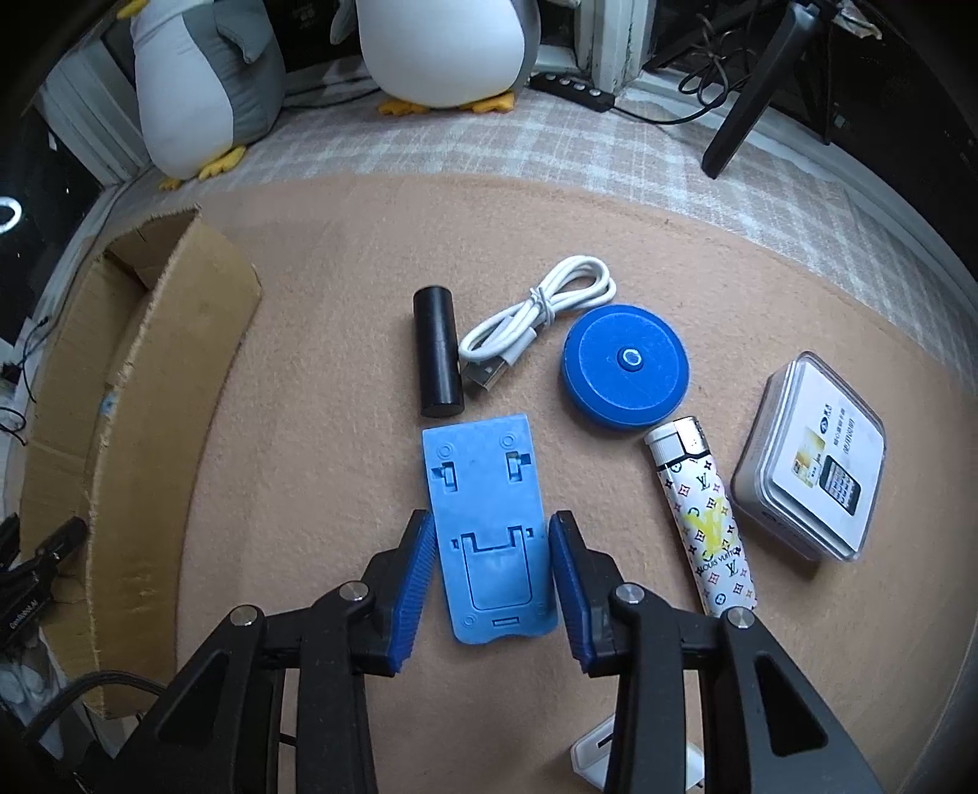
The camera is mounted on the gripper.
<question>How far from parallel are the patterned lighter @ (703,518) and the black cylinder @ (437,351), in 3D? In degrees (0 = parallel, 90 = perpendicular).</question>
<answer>13 degrees</answer>
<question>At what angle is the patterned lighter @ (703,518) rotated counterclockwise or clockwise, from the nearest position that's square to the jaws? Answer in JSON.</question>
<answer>{"direction": "counterclockwise", "degrees": 21}</answer>
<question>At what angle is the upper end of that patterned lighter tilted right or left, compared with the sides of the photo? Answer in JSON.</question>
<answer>{"direction": "left", "degrees": 18}</answer>
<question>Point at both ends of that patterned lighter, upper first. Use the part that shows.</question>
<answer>(666,421) and (731,617)</answer>
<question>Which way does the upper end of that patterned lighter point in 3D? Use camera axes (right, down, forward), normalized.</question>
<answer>[-0.31, -0.89, 0.34]</answer>
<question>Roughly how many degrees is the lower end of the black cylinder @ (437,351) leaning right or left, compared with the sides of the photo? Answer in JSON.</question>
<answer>{"direction": "right", "degrees": 3}</answer>
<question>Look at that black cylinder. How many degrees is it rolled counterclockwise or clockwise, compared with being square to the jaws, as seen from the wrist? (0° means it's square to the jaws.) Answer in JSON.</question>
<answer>{"direction": "counterclockwise", "degrees": 7}</answer>
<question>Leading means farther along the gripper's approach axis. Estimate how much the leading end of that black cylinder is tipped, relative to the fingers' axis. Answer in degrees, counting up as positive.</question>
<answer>62</answer>
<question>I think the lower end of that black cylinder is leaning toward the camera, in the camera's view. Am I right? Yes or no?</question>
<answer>Yes</answer>
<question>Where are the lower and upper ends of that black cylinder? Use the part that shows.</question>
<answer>(441,417) and (433,285)</answer>
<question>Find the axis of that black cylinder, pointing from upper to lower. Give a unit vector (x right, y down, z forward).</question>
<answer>[0.10, 0.95, -0.29]</answer>
